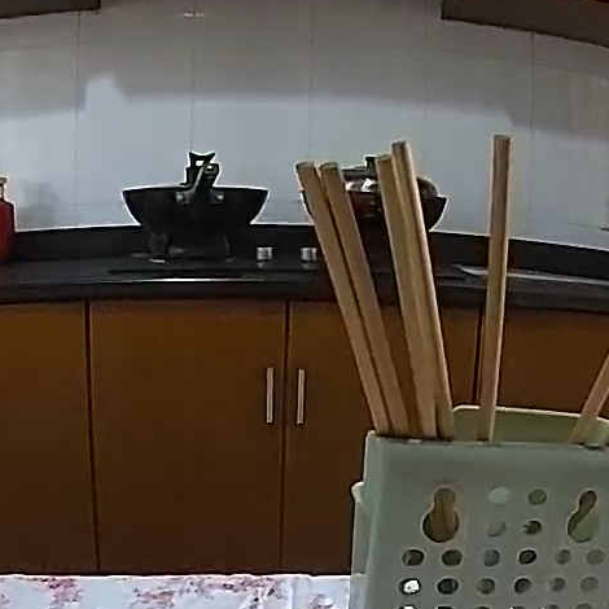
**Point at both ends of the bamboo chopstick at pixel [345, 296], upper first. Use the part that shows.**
[304, 160] and [384, 433]

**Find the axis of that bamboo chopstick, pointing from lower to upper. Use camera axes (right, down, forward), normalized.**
[-0.27, -0.86, -0.44]

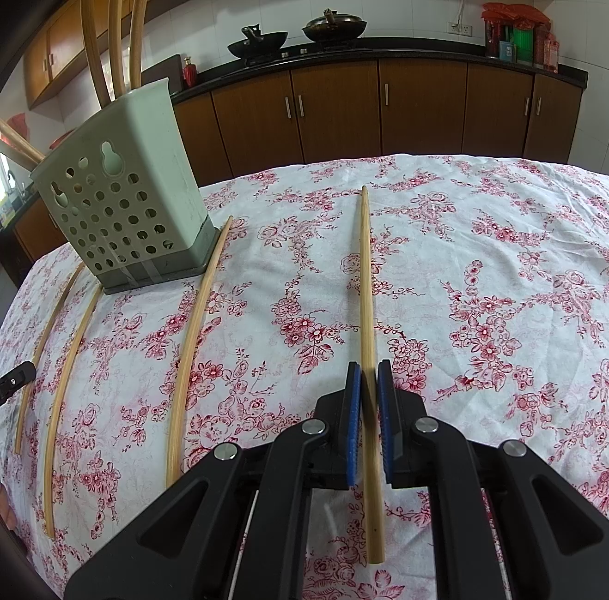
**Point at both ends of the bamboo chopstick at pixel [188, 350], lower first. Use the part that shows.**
[173, 488] and [231, 216]

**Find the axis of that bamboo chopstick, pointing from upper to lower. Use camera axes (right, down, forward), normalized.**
[0.00, 0.75, -0.67]

